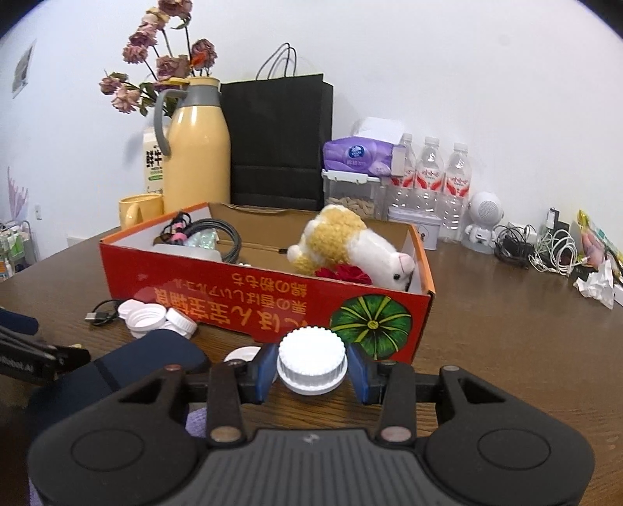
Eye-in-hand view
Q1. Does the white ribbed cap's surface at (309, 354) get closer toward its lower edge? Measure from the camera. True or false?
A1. True

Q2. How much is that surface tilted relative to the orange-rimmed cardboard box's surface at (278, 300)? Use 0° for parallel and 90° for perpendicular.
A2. 81°

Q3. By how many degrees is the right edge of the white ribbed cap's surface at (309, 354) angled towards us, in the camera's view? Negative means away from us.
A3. 2

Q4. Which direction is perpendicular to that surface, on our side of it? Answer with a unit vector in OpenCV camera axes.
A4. (-0.01, -0.87, -0.50)

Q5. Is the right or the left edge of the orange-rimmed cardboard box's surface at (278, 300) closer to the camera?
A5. The right edge

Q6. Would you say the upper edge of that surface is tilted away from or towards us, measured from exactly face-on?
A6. Towards us

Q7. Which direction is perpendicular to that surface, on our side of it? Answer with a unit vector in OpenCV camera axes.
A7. (-0.26, 0.35, -0.90)

